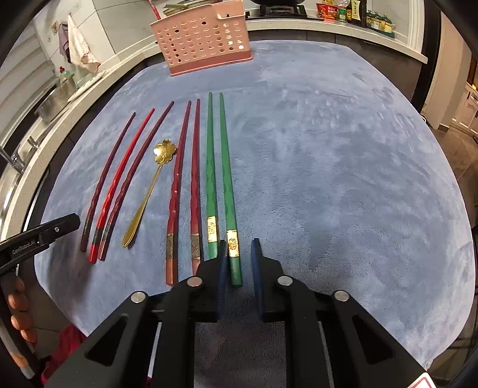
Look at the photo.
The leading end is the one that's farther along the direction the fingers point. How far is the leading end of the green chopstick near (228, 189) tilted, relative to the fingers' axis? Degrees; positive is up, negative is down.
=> 44
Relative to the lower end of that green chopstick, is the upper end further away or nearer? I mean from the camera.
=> Further away
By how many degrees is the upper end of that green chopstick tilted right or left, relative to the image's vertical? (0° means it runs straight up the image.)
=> 5 degrees left
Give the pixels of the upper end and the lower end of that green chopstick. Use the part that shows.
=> (221, 92) and (237, 286)
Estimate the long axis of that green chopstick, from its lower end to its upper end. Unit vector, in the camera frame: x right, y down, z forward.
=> (-0.10, -0.83, 0.54)
